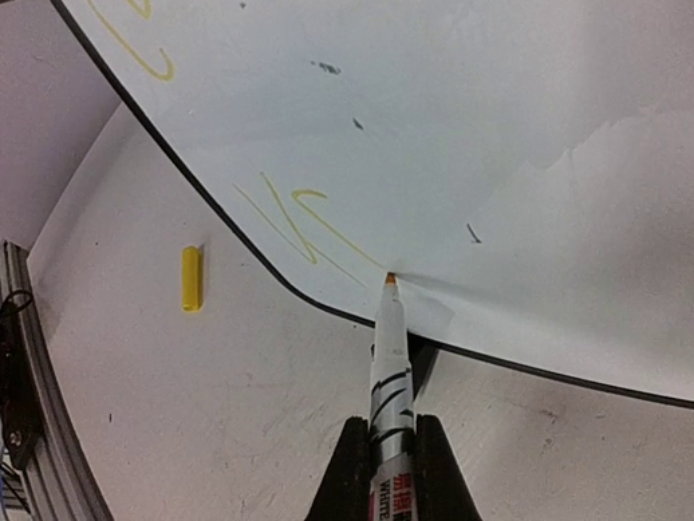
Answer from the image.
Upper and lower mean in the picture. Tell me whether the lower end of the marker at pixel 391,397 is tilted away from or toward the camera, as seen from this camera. toward the camera
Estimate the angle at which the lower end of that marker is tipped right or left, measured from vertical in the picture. 0 deg
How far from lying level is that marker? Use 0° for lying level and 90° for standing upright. 31 deg
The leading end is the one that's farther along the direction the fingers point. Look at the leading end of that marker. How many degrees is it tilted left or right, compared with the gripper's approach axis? 0 deg
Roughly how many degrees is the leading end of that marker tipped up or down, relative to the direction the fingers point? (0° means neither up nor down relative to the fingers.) 0 deg
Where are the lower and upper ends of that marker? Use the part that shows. 391,520 and 390,273
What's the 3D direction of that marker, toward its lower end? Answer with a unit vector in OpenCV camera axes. x=-0.08, y=0.56, z=-0.83
